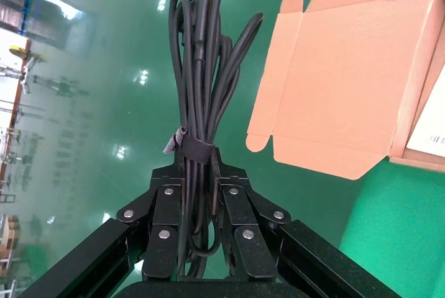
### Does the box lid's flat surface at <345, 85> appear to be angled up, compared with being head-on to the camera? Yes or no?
Yes

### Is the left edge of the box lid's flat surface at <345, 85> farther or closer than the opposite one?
Farther

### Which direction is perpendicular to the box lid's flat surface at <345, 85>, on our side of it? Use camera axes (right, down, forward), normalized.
x=-0.60, y=-0.12, z=-0.79

